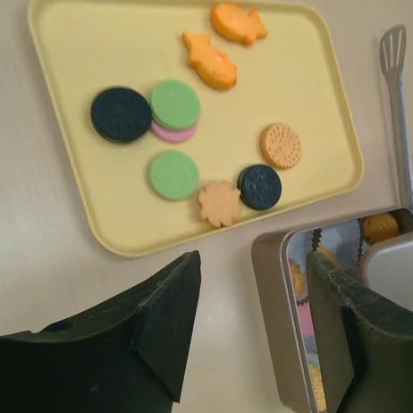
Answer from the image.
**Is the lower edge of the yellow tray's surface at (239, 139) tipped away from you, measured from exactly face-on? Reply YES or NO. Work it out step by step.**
Normal (right, down, forward): (0.37, -0.12, -0.92)
Result: NO

